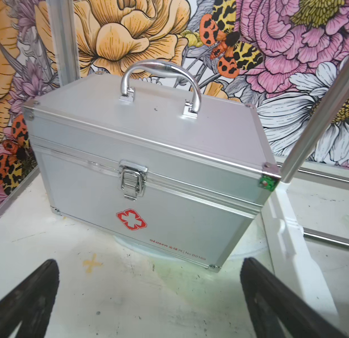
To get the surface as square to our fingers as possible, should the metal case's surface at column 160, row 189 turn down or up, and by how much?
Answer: Turn it up by 7 deg.
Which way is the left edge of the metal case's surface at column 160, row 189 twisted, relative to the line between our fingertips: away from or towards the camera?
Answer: Away from the camera.
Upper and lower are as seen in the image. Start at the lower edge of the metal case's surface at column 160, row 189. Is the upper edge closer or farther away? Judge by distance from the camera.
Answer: Closer.
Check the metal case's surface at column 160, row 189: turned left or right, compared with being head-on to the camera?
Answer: Left.
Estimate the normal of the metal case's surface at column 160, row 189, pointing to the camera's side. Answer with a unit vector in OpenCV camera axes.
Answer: x=-0.16, y=0.57, z=-0.81
